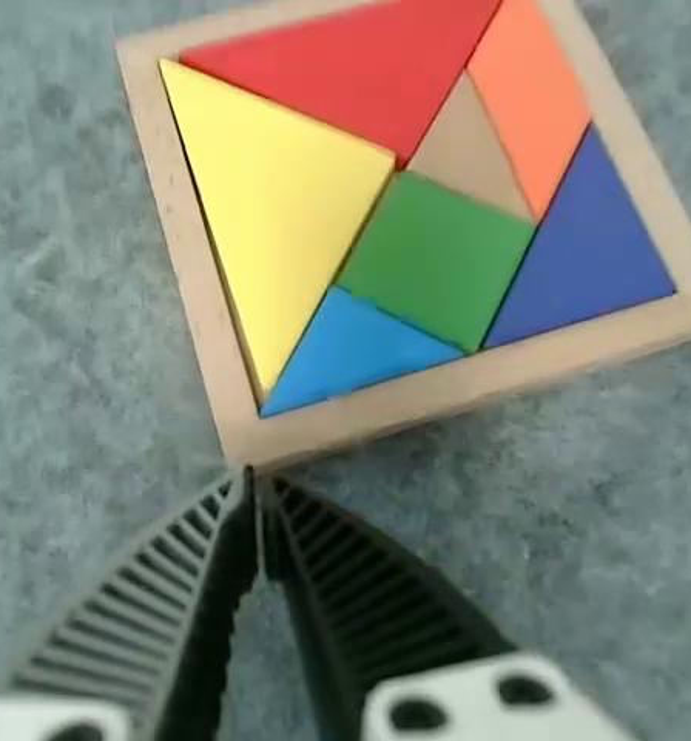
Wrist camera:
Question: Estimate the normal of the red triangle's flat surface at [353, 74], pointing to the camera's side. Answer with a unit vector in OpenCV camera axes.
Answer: (0.01, -0.26, -0.96)

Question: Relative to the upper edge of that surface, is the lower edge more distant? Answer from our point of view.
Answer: no

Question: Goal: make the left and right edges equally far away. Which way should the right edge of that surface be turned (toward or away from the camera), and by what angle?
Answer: turn it 1° toward the camera

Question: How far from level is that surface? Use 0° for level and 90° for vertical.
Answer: 1°

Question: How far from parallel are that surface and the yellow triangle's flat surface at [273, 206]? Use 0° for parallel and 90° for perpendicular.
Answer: 1°

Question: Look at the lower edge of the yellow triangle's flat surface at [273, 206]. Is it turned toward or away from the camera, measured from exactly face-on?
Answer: toward

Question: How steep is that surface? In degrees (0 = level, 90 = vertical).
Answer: 2°

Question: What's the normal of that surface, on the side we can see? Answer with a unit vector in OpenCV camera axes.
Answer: (0.02, -0.26, -0.96)

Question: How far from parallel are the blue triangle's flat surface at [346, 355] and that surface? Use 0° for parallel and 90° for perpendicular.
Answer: 1°

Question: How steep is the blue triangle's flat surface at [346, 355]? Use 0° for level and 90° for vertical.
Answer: 0°

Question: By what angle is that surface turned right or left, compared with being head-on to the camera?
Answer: 1° right

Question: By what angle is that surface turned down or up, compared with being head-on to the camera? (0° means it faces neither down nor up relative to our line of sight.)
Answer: 18° up

